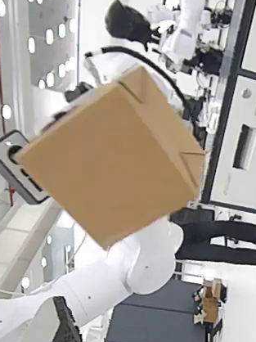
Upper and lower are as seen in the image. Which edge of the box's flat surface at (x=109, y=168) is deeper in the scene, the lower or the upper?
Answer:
The lower edge
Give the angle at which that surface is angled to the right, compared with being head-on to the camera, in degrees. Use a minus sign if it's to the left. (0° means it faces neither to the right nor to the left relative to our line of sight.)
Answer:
-13
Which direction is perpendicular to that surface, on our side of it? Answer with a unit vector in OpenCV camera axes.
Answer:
[-0.18, 0.31, -0.93]
